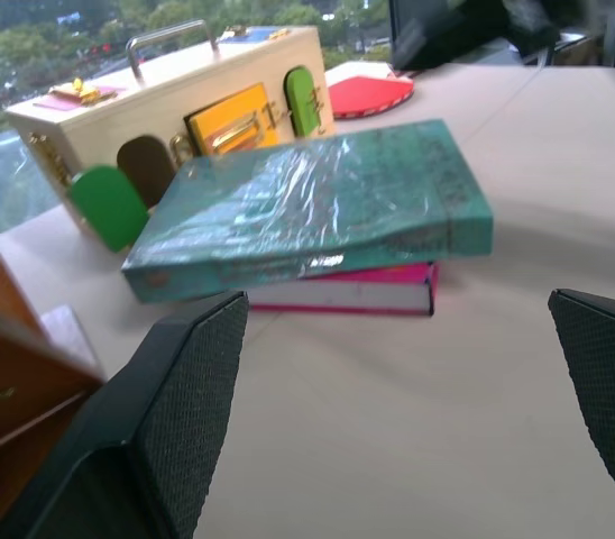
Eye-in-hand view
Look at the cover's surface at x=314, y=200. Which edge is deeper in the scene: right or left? left
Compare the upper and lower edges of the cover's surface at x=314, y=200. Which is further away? upper
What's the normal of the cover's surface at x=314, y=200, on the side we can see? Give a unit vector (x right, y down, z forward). [-0.21, -0.76, -0.61]
